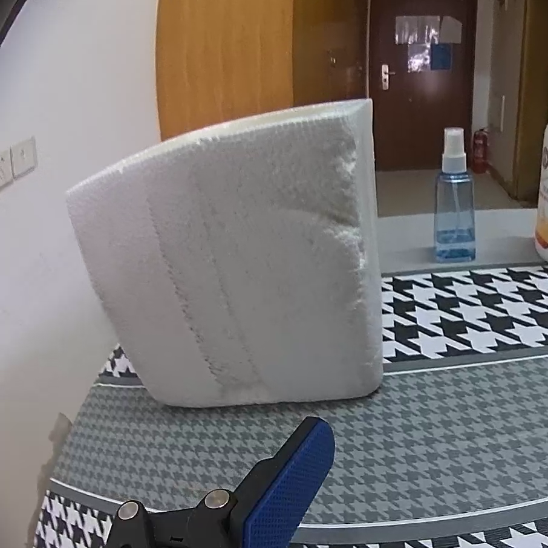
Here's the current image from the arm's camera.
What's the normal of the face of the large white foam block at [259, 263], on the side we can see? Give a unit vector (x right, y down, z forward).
[-0.22, 0.48, -0.85]
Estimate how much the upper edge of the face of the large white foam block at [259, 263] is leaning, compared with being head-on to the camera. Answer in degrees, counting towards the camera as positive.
28
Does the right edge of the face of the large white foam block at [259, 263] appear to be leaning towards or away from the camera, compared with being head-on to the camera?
towards the camera
